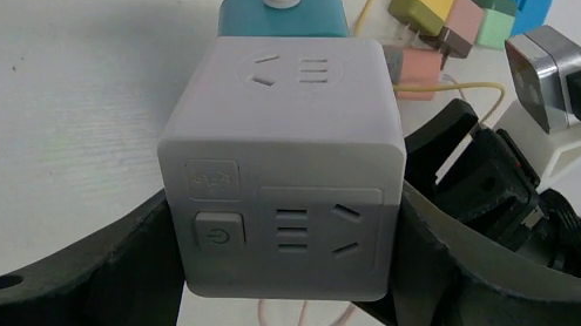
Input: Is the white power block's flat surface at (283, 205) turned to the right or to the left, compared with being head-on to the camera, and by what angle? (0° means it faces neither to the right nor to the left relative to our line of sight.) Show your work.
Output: Normal (right, down, forward): [-0.05, 0.56, -0.83]
Result: Left by 4 degrees
